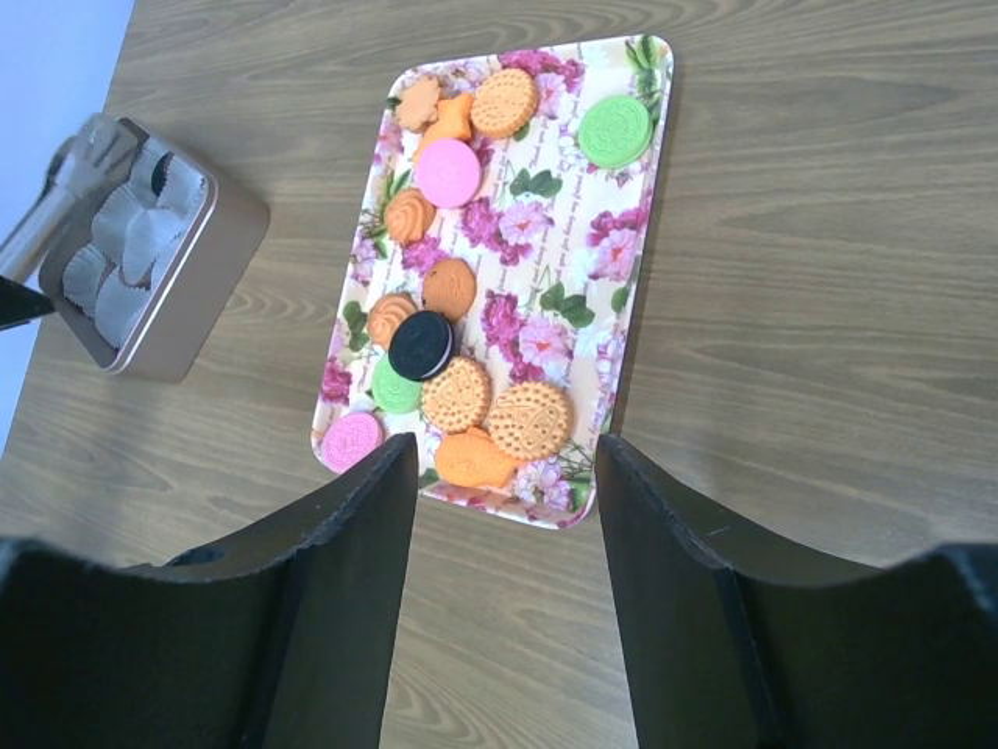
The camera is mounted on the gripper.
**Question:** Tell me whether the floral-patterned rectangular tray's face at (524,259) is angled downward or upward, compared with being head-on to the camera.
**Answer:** Up.

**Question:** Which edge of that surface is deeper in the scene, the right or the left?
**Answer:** Left.

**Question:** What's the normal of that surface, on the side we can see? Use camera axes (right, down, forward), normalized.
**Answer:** x=-0.47, y=-0.17, z=-0.87

